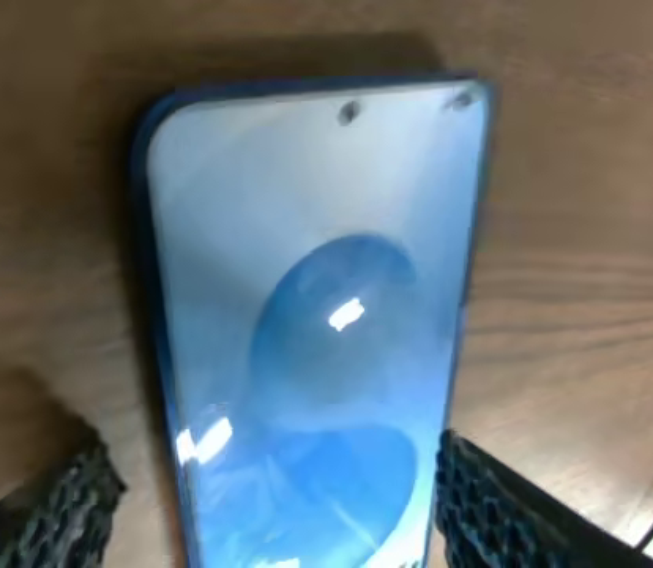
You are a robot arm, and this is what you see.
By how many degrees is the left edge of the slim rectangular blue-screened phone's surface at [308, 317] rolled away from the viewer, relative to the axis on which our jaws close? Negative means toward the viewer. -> -30
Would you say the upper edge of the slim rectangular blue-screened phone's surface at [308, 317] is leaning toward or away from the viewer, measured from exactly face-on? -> Toward the viewer.
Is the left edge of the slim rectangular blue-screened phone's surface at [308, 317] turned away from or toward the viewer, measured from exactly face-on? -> Toward the viewer.
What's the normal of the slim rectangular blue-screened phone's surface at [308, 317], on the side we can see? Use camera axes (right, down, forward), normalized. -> [0.57, 0.34, -0.75]
